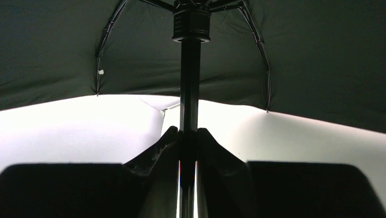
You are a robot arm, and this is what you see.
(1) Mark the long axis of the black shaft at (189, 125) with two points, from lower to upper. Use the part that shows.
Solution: (186, 217) and (192, 39)
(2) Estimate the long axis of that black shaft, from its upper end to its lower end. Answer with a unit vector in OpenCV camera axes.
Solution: [-0.03, 1.00, -0.04]
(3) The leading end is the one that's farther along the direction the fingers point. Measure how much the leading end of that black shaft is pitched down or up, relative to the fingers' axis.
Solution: 37 deg up.
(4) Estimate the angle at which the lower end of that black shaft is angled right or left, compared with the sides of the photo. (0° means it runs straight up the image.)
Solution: 2 deg left.
